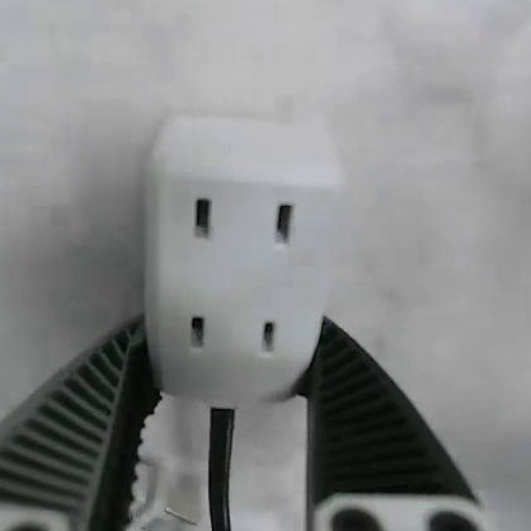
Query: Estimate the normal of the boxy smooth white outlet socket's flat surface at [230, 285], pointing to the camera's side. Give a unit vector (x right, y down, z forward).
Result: (0.08, 0.51, -0.86)
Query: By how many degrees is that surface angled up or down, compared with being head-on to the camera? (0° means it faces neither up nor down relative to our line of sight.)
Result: 32 degrees down
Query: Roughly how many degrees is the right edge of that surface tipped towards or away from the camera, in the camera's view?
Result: 2 degrees away
